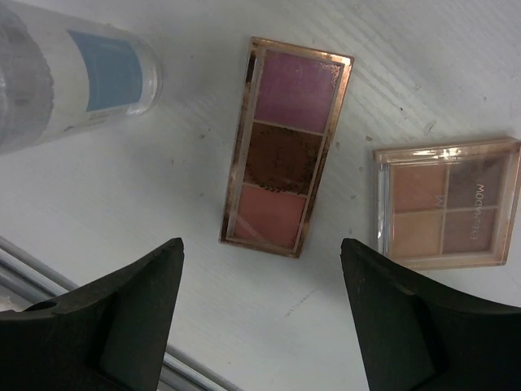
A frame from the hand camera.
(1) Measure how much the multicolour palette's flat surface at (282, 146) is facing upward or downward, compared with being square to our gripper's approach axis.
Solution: 27° up
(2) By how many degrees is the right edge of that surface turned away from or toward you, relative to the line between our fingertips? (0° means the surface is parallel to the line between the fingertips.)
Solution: 3° toward
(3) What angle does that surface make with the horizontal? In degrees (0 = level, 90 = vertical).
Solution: 1°
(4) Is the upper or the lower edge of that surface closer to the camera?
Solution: upper
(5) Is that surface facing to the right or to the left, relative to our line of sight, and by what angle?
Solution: 0°
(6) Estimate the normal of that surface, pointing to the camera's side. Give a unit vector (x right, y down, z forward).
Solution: x=-0.06, y=0.35, z=-0.93
